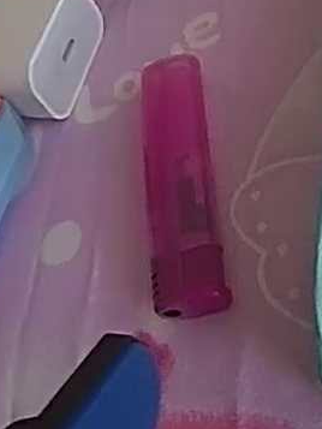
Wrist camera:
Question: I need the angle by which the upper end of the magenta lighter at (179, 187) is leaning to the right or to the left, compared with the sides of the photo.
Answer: 6 degrees to the left.

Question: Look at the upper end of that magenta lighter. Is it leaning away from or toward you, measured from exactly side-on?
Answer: Away from me.

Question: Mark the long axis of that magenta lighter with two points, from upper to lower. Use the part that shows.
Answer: (168, 56) and (196, 317)

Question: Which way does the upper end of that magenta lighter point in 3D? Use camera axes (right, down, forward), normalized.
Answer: (-0.07, -0.84, 0.54)

